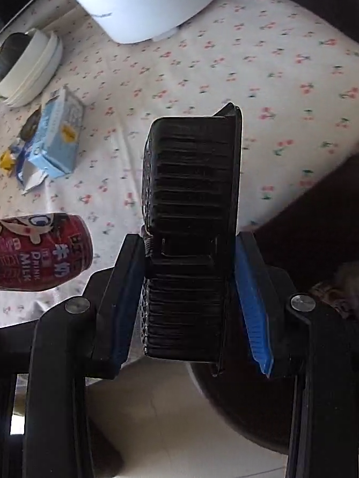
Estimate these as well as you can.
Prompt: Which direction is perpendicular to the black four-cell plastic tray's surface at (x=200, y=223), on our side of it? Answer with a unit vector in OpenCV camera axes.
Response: [-0.05, 0.17, -0.98]

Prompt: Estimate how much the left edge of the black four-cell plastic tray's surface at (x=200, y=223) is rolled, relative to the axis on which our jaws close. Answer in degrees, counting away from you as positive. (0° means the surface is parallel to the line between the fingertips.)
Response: 1

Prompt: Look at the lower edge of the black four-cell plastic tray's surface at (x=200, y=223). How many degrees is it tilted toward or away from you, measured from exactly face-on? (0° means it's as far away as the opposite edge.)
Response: 7° away

